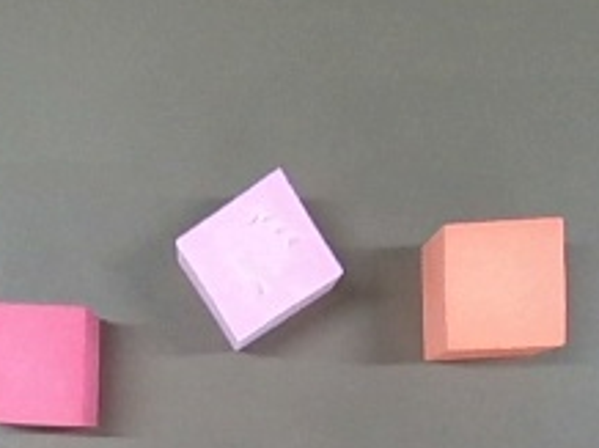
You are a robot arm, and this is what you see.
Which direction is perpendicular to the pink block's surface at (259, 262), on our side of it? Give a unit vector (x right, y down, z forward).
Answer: [0.07, -0.18, -0.98]
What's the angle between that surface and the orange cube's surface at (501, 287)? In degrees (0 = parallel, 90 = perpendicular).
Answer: 0 degrees
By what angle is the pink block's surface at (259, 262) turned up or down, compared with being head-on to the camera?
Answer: 9 degrees up
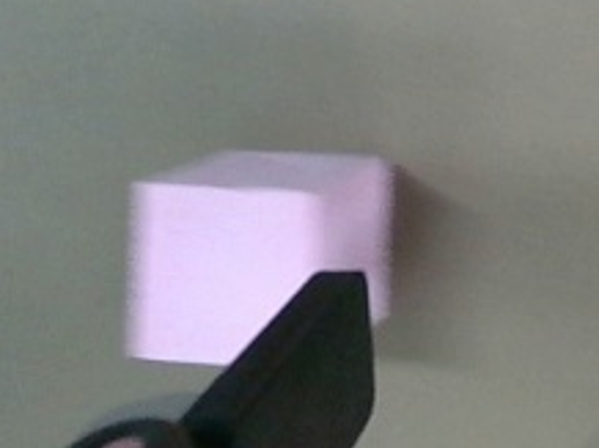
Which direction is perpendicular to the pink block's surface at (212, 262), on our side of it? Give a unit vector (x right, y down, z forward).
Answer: [-0.45, 0.20, -0.87]
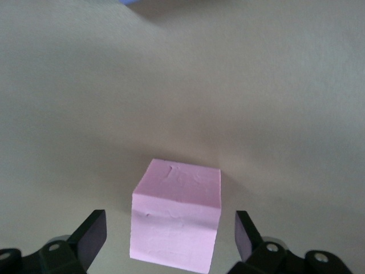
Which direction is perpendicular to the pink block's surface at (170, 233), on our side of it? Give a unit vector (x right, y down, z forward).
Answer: [-0.14, 0.28, -0.95]
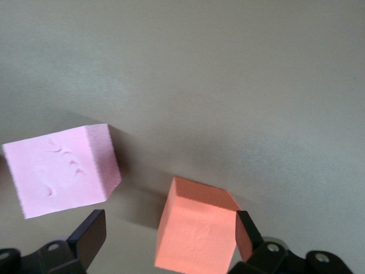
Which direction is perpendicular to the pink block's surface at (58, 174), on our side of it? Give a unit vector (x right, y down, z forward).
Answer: [0.05, 0.10, -0.99]
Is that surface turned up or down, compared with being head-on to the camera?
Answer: down
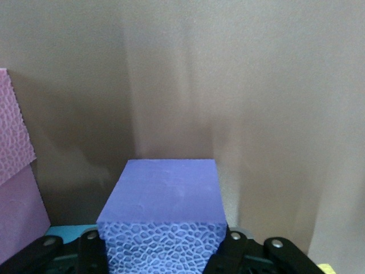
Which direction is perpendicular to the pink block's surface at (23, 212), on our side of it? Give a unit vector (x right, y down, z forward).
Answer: [1.00, -0.01, 0.00]
